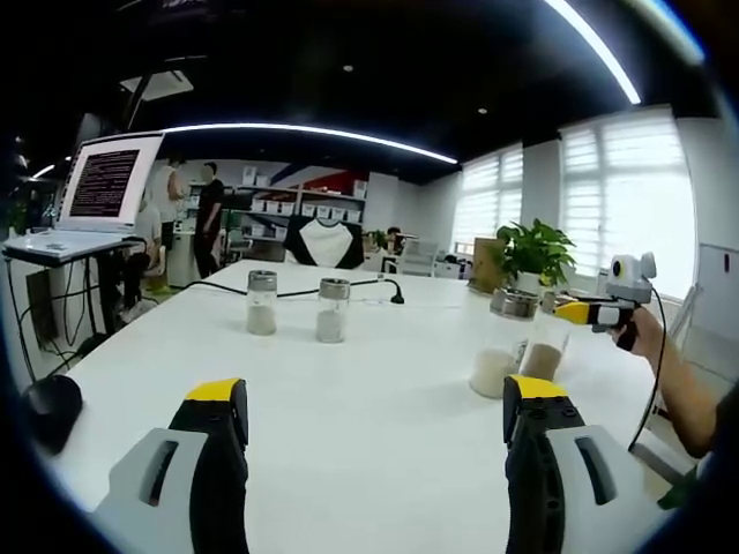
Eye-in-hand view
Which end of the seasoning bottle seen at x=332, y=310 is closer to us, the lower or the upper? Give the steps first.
Ends: upper x=335, y=278; lower x=329, y=342
Axis, lower to upper (right, down, forward): x=0.12, y=-0.99, z=-0.10
Result: The upper end.
